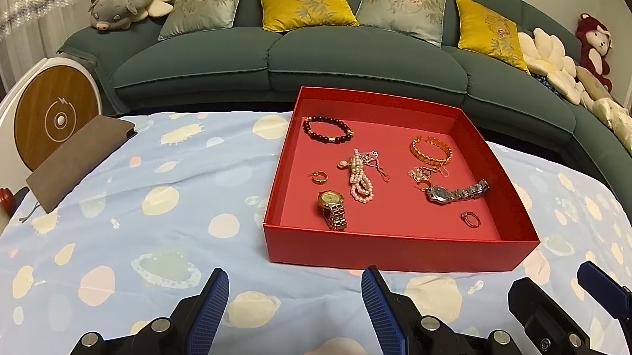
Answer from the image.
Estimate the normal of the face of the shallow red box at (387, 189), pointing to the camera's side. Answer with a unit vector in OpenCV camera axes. [0.04, -0.74, -0.67]
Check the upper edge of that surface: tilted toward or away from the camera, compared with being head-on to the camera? Away
